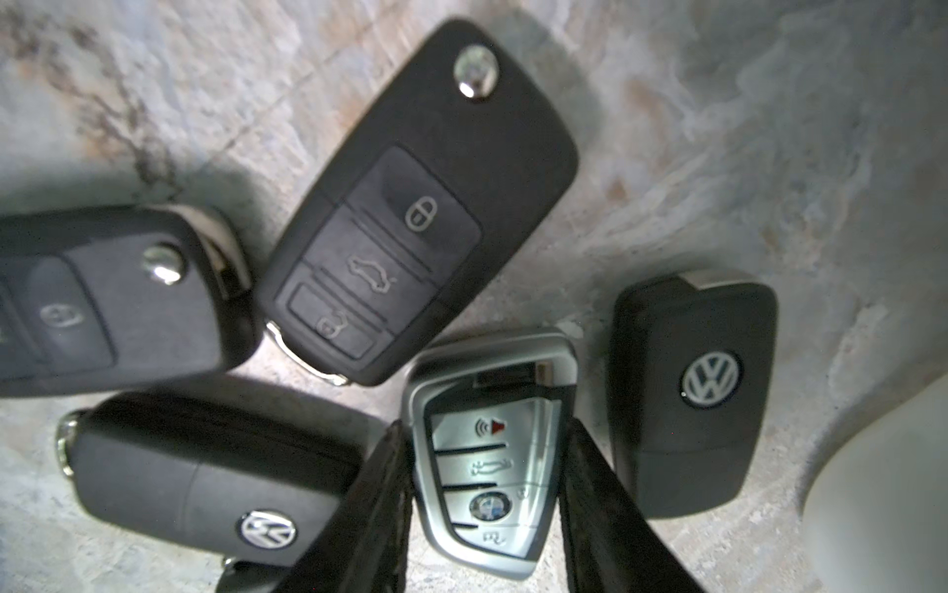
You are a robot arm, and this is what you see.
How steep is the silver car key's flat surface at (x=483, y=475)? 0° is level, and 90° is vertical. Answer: 3 degrees
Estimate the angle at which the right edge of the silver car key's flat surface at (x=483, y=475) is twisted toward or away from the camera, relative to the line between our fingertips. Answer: away by 2 degrees
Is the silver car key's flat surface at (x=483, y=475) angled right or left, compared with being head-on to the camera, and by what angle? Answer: right by 4 degrees
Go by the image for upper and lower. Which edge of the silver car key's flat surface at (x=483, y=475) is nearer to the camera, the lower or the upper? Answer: upper
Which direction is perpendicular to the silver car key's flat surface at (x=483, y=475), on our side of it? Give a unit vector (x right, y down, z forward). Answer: [0.02, 0.32, -0.95]
